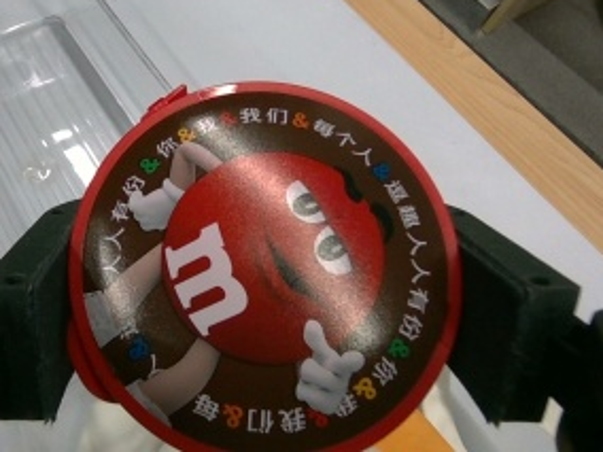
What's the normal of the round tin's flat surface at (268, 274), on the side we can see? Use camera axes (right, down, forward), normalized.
(0.18, -0.16, -0.97)
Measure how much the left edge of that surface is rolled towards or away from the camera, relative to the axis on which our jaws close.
1 degree away.
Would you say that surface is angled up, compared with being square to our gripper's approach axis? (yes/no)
Yes.
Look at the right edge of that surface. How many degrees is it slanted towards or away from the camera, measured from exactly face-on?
7 degrees away.
